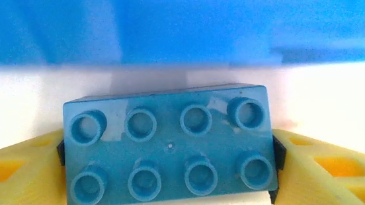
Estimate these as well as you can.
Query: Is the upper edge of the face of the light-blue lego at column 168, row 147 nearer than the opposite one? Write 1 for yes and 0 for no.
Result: 1
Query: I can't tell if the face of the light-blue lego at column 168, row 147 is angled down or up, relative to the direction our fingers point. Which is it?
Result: Up
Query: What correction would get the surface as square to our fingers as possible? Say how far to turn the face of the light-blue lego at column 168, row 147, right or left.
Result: Turn it left by 3 degrees
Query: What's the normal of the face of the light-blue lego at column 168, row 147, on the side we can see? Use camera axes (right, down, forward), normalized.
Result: (0.08, 0.11, -0.99)
